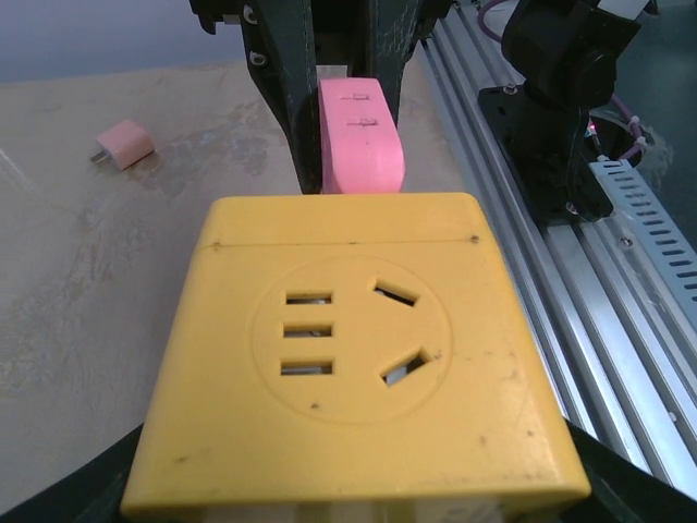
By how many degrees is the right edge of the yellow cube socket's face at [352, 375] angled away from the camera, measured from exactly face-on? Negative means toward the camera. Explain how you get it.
Normal (right, down, forward): x=-0.02, y=-0.68, z=-0.73
Result: -1
